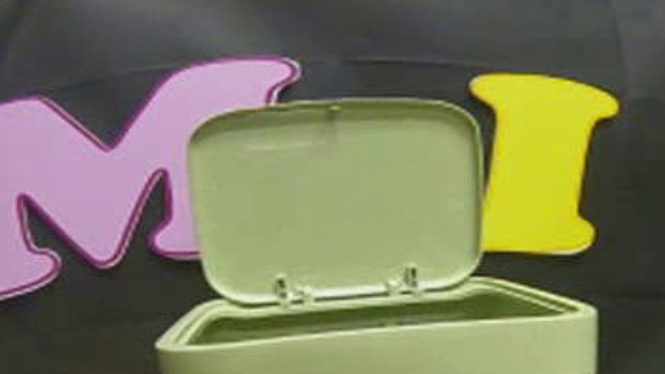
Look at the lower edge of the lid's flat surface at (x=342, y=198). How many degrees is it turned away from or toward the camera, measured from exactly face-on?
away by 2 degrees
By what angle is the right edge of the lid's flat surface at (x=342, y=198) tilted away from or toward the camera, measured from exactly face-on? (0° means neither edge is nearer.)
away by 7 degrees
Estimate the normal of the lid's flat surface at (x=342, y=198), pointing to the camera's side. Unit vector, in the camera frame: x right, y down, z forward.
(0.10, 0.01, -0.99)
